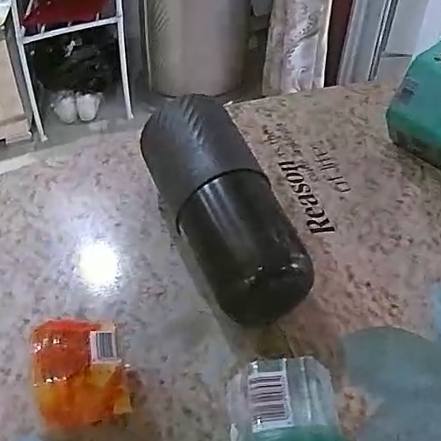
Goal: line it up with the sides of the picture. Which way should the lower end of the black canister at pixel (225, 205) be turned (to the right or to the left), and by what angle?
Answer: Turn it to the left by 28°.
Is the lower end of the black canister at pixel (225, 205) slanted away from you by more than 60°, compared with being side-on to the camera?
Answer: No.
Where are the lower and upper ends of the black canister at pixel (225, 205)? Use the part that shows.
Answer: (285, 314) and (168, 95)
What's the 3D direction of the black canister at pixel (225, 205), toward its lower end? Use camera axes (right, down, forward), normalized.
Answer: (0.40, 0.74, -0.53)
